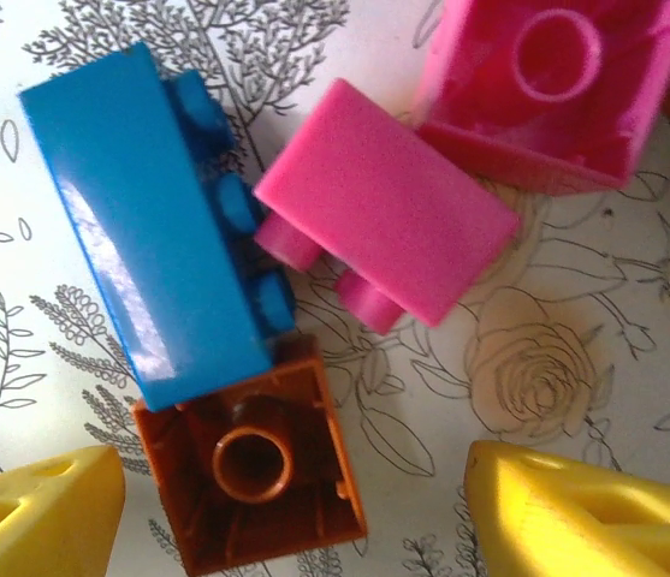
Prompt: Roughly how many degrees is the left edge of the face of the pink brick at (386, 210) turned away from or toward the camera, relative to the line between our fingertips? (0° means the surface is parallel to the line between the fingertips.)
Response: away by 2 degrees

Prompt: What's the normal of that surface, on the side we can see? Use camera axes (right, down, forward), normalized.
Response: [0.07, 0.11, -0.99]

